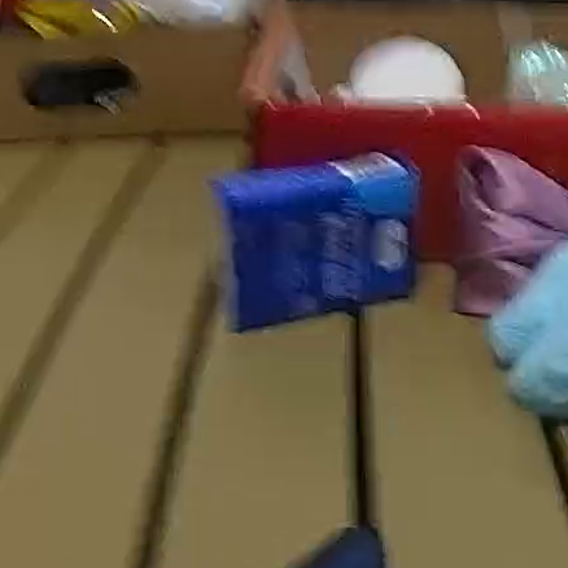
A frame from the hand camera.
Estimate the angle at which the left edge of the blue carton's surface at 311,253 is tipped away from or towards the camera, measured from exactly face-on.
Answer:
Towards the camera by 21°.
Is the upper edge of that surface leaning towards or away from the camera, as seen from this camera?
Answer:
Towards the camera.
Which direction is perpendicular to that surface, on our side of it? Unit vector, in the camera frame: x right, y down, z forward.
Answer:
(0.30, 0.44, -0.85)
